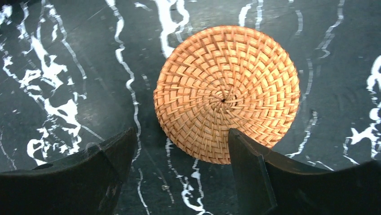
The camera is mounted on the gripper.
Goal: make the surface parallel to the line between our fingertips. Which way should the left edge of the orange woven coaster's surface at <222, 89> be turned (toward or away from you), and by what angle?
Turn it toward me by 6 degrees

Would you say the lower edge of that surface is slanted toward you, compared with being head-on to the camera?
No

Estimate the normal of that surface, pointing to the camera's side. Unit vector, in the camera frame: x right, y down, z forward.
[-0.09, 0.24, -0.97]

